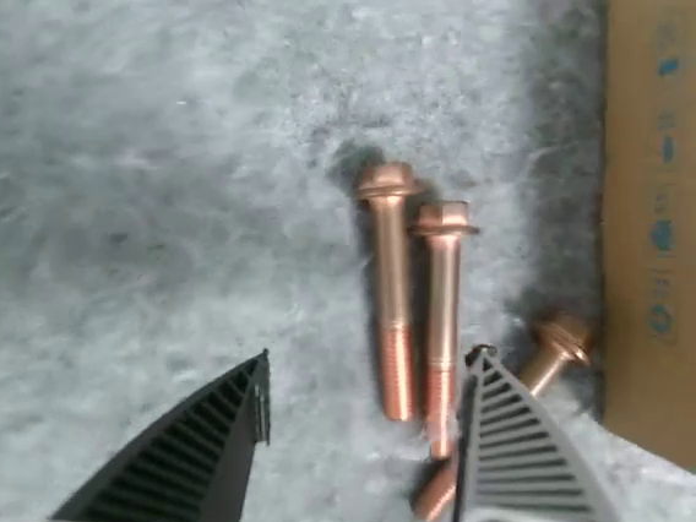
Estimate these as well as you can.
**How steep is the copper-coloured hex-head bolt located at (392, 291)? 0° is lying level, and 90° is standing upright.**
5°

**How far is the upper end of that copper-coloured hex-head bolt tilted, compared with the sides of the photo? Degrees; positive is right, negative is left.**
-4

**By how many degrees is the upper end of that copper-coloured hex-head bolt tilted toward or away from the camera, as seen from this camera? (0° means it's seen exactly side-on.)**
7° toward

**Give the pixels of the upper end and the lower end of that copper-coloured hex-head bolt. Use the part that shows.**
(384, 163) and (400, 419)

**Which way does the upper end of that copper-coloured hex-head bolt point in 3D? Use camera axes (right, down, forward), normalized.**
(-0.07, -1.00, -0.06)

